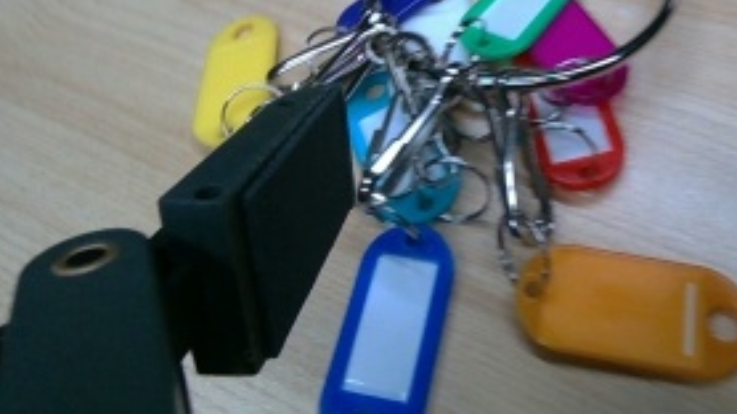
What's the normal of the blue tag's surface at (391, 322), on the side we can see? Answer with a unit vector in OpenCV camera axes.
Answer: x=-0.32, y=-0.36, z=-0.88
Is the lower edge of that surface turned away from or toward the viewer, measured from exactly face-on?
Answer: Toward.
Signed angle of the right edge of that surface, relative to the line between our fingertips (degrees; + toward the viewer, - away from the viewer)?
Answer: 6
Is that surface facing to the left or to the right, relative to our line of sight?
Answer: Left.
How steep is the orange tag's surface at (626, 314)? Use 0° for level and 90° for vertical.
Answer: 4°.
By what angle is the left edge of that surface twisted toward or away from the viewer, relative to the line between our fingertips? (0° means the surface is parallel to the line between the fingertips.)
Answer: Away by 4°.
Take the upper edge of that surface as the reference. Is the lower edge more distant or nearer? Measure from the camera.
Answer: Nearer.
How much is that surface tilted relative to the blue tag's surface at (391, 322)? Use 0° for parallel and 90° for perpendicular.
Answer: 3°.
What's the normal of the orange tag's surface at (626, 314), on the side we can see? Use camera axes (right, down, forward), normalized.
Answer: x=-0.30, y=-0.33, z=-0.90
